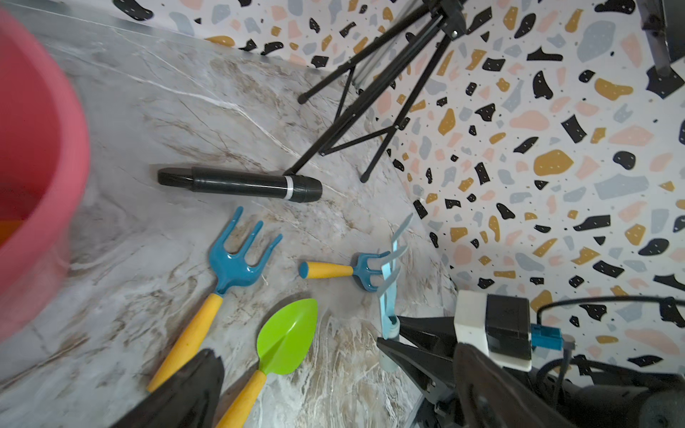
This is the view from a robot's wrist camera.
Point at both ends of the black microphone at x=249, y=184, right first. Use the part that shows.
x=322, y=191 and x=157, y=175
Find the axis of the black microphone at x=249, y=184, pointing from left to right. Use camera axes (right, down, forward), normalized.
x=0.81, y=0.03, z=0.59
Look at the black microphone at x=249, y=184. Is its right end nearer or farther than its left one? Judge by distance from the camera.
Farther
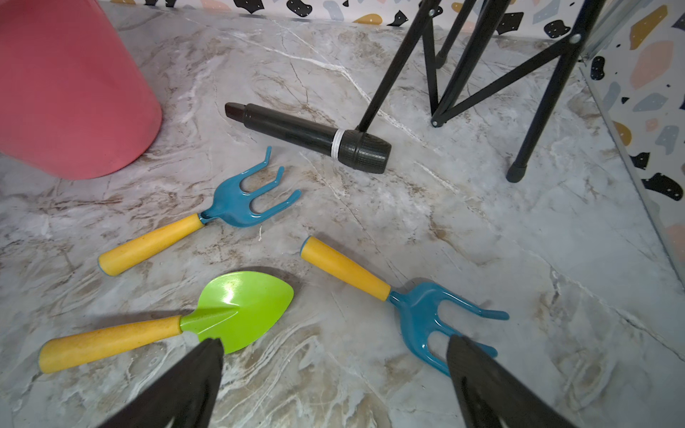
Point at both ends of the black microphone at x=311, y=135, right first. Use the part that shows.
x=387, y=161 and x=225, y=106
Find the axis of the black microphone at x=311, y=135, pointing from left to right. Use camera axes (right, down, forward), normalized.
x=0.91, y=0.35, z=-0.21
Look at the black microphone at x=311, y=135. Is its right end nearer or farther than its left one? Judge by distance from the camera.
Nearer
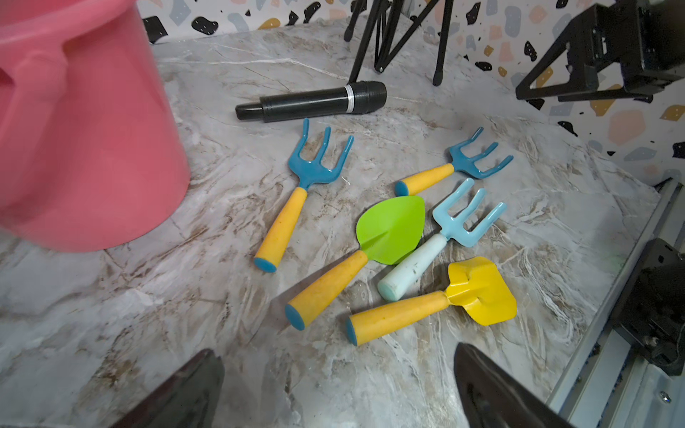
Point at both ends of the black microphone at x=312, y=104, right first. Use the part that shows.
x=386, y=93 and x=236, y=115
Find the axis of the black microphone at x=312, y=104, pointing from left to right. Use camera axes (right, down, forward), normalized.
x=0.94, y=-0.23, z=0.25
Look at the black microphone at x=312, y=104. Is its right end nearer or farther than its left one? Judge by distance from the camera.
Farther
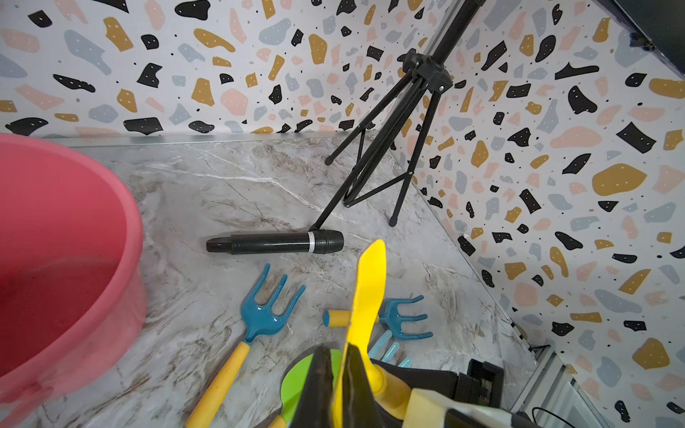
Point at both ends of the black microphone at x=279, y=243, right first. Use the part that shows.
x=343, y=241 and x=206, y=245
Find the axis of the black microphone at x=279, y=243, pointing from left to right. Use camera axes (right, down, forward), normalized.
x=0.93, y=0.01, z=0.36
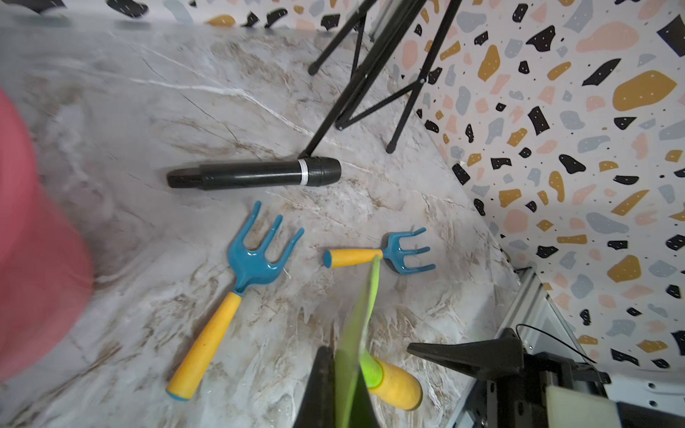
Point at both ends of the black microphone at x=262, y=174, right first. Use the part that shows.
x=341, y=170 and x=167, y=179
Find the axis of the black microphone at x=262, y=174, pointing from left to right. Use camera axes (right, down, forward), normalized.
x=0.88, y=-0.11, z=0.45
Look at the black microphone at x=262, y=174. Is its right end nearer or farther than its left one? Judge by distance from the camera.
Farther
